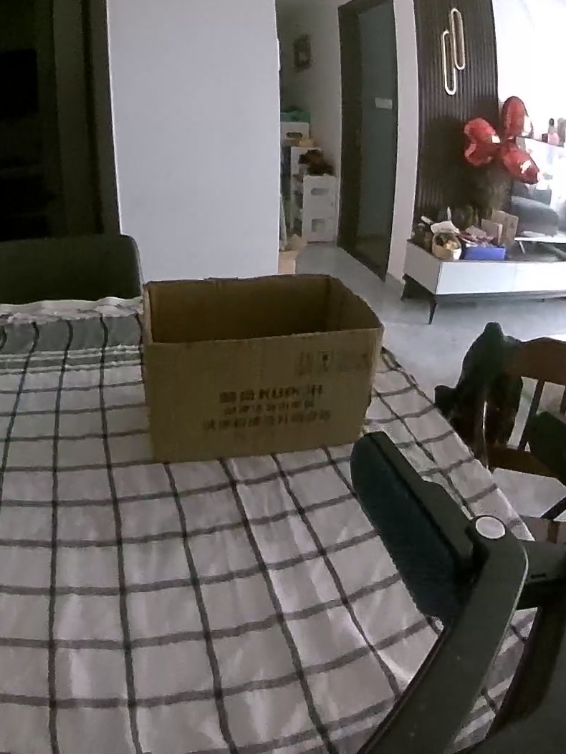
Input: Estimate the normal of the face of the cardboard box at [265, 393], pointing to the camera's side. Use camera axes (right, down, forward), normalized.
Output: (0.25, 0.57, -0.78)
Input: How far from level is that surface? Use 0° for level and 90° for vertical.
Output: 88 degrees.
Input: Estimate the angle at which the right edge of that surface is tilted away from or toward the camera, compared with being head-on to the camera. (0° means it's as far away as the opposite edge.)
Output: 15 degrees away from the camera.
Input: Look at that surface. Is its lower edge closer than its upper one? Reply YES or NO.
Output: NO
